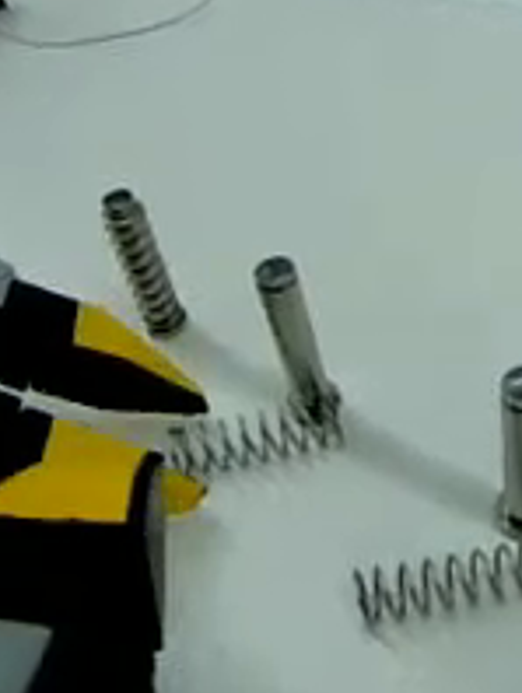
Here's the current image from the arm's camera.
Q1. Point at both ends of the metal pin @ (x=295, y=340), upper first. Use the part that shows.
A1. (x=269, y=257) and (x=323, y=423)

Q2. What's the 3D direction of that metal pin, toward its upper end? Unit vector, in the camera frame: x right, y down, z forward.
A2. [-0.24, -0.68, -0.69]

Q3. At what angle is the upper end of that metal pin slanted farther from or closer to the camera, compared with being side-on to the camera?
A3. 45 deg closer to the camera

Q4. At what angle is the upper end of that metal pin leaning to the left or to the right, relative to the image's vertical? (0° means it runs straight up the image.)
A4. 18 deg to the left

